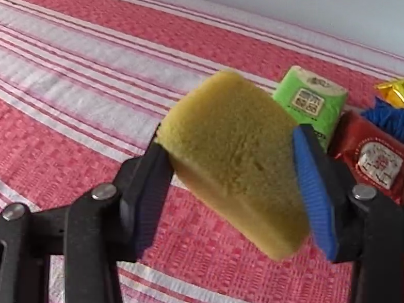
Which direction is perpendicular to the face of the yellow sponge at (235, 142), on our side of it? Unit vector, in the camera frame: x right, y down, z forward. x=0.18, y=-0.33, z=-0.93
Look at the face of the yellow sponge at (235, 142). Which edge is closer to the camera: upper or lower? the lower edge
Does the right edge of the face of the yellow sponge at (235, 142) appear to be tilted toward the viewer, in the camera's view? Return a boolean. false
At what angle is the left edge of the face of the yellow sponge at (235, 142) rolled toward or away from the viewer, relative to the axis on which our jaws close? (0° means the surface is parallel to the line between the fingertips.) 15 degrees toward the viewer
